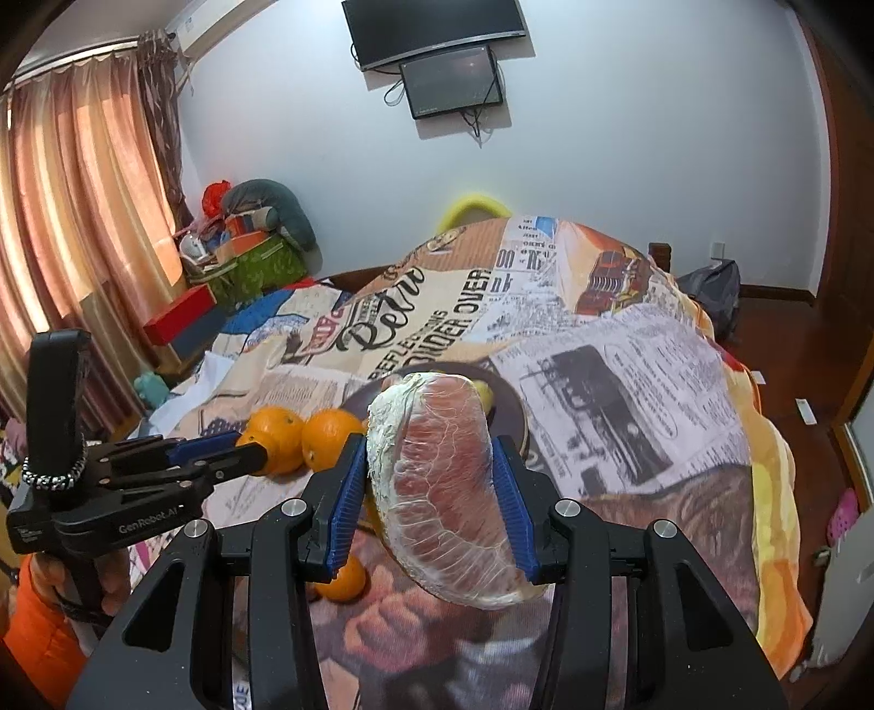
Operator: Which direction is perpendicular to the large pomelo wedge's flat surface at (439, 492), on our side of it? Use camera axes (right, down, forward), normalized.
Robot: (0.43, -0.19, -0.88)
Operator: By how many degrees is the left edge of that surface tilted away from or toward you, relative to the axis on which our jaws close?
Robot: Toward me by 23 degrees
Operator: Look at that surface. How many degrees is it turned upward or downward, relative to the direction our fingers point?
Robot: Upward by 26 degrees
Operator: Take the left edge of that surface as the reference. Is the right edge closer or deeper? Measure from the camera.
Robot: Deeper
